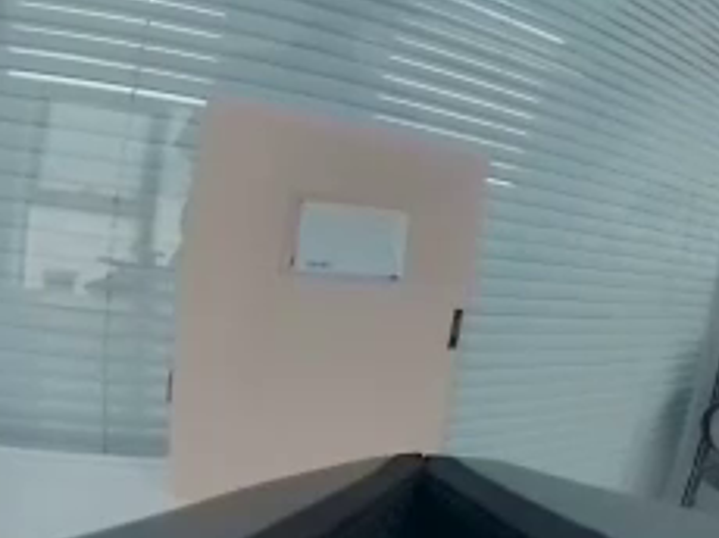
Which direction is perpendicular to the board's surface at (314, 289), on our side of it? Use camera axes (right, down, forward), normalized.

x=0.29, y=0.17, z=-0.94

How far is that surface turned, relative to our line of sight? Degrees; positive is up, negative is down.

-12

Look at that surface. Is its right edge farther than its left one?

yes

